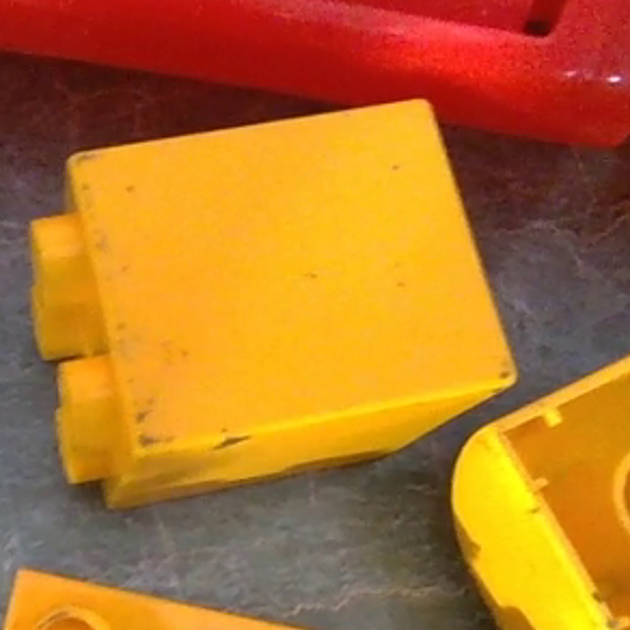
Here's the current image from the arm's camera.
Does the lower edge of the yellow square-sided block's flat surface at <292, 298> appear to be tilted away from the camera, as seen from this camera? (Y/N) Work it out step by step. Normal (right, down, forward): (0.29, -0.37, -0.88)
Result: N
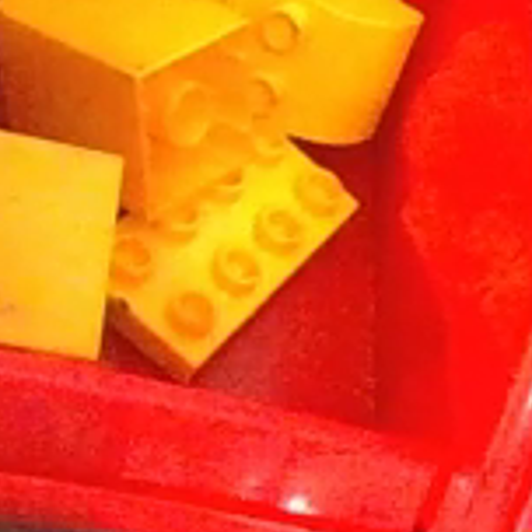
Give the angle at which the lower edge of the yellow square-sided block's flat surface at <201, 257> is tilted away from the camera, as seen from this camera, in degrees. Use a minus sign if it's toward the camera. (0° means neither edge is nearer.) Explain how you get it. Normal (right, down, forward): (0.38, -0.52, -0.76)
Result: -34
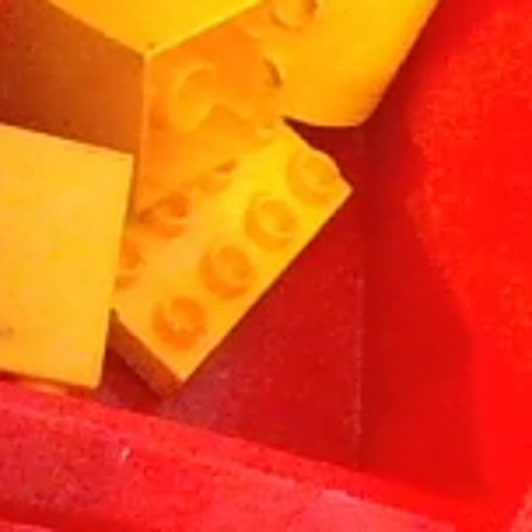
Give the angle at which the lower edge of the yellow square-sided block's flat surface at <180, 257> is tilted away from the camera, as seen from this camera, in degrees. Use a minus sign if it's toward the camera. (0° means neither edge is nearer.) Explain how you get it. Normal (right, down, forward): (0.50, -0.42, -0.75)
Result: -29
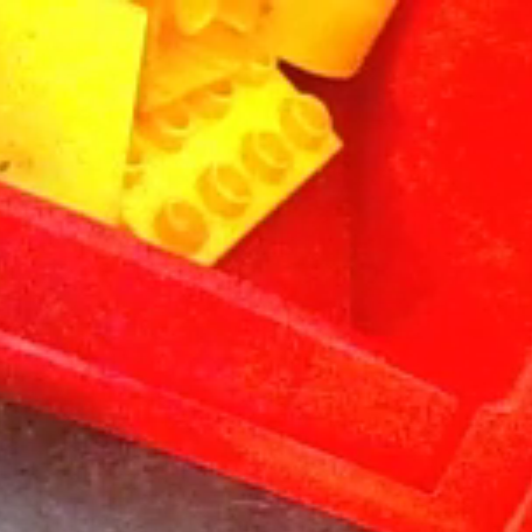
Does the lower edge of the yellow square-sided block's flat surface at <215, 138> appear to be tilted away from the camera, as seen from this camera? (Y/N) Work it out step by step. Normal (right, down, forward): (0.54, -0.52, -0.66)
Result: N
